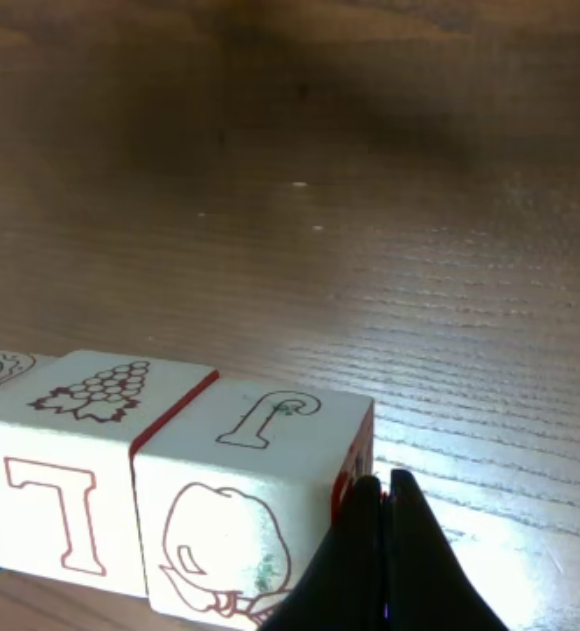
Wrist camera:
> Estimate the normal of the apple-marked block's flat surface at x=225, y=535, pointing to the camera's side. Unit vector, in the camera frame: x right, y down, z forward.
[-0.31, 0.29, -0.91]
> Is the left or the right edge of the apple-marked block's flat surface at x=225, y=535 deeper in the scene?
Left.
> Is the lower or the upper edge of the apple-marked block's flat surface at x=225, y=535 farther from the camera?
Lower.
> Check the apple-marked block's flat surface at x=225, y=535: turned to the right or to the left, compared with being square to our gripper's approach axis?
Left.
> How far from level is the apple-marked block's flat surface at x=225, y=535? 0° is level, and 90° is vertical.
11 deg.
